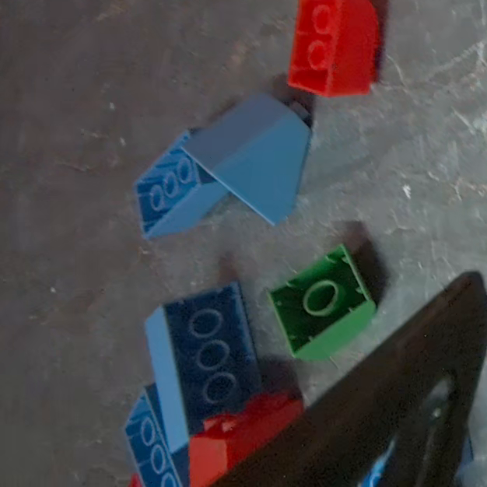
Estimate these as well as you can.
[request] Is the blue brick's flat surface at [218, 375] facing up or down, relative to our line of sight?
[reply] Up
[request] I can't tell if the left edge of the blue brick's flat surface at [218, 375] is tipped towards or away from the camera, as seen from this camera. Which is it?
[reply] Towards
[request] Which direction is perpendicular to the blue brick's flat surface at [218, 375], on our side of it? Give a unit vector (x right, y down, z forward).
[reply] (0.36, -0.39, -0.85)
